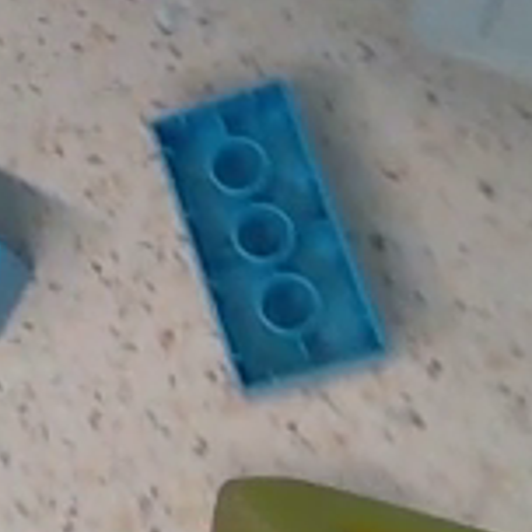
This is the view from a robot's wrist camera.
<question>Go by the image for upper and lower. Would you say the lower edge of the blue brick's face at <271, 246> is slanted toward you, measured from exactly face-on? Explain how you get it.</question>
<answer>Normal (right, down, forward): (-0.06, -0.19, -0.98)
Result: yes</answer>
